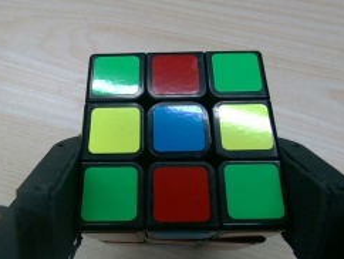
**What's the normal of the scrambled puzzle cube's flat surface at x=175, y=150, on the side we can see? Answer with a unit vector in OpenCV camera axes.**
(0.04, -0.41, -0.91)

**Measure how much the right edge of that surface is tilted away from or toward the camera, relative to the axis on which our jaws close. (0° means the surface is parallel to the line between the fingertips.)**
2° toward.

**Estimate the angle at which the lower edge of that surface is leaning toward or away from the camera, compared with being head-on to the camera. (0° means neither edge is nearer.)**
20° toward.

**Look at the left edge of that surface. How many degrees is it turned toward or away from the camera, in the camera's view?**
3° toward.

